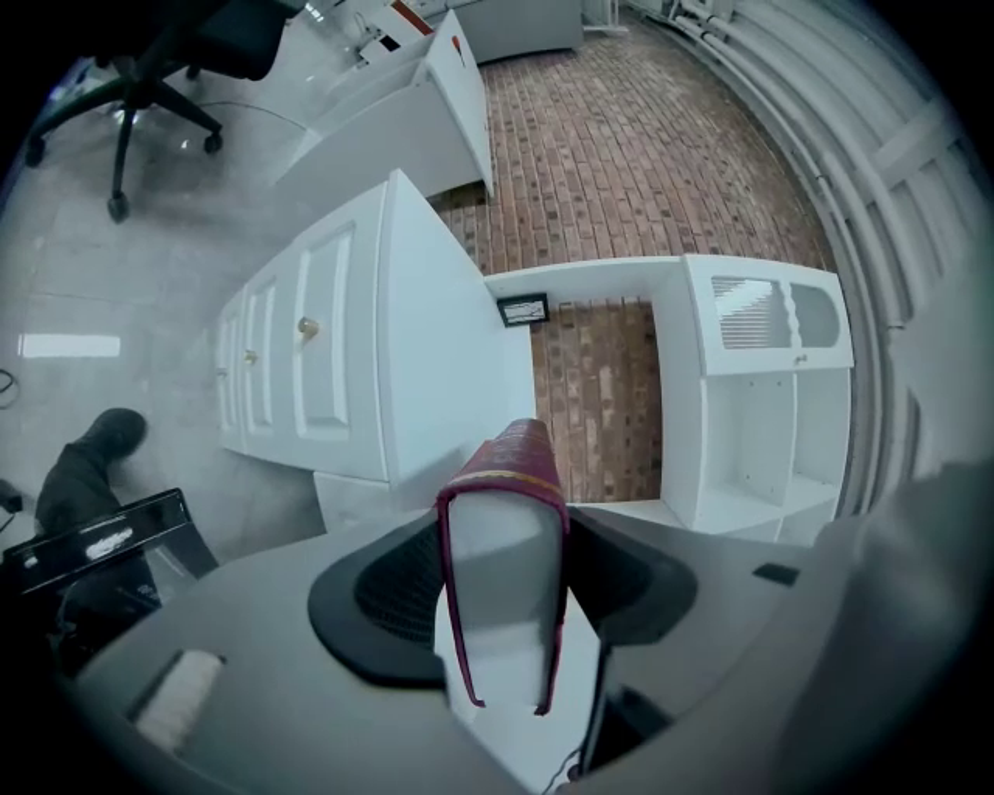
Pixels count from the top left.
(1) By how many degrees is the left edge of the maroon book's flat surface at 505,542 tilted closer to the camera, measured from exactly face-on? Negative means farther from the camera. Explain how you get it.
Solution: Normal (right, down, forward): (-0.08, -0.06, -0.99)
Result: -3
